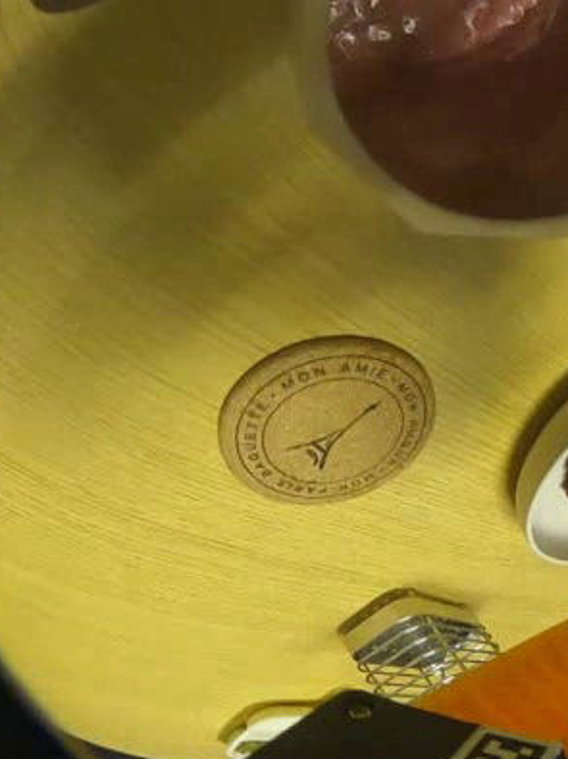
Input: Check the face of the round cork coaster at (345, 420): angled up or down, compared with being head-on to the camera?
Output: down
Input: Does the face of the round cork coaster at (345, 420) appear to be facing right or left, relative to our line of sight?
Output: right
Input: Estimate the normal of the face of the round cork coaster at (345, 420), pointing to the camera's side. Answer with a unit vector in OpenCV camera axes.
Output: (0.17, 0.62, -0.76)
